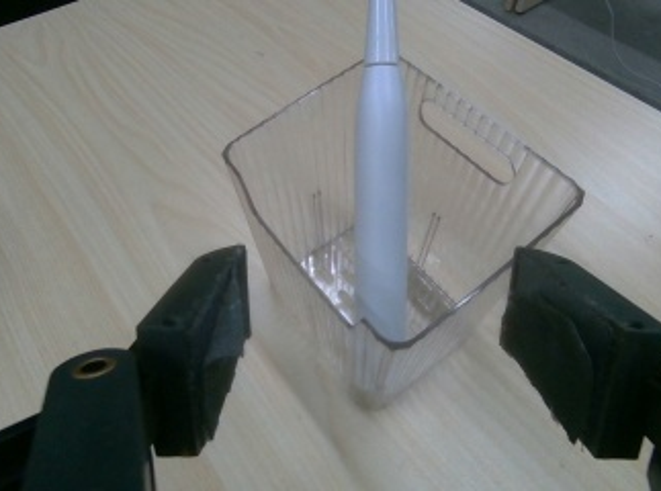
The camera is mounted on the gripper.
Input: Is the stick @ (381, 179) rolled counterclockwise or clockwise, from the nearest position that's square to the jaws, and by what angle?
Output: 1 deg counterclockwise
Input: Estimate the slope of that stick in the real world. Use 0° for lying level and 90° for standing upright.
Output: 41 deg
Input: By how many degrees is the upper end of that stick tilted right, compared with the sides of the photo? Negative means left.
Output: 0
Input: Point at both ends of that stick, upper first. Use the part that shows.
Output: (380, 0) and (381, 340)
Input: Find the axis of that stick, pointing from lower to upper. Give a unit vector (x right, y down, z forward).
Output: x=-0.02, y=-0.99, z=-0.15
